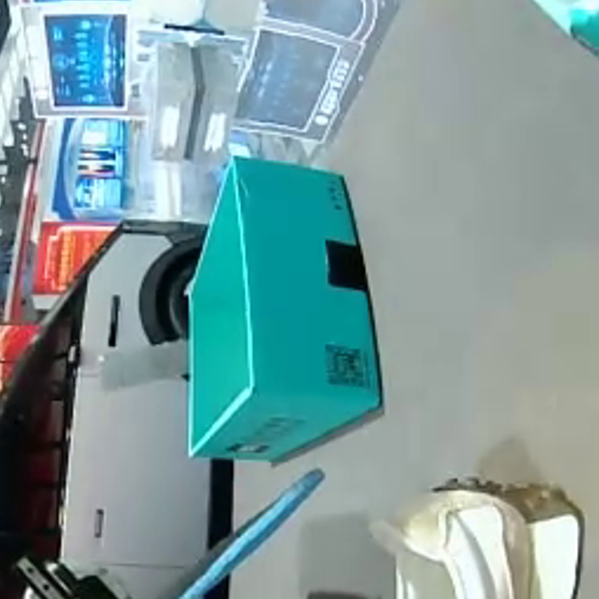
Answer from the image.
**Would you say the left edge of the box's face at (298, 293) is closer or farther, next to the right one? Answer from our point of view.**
Closer.

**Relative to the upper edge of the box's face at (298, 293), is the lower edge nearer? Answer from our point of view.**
Yes.

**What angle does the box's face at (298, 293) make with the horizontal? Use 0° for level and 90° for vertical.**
89 degrees.

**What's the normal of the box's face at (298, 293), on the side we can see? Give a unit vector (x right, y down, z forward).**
x=0.37, y=-0.46, z=-0.81

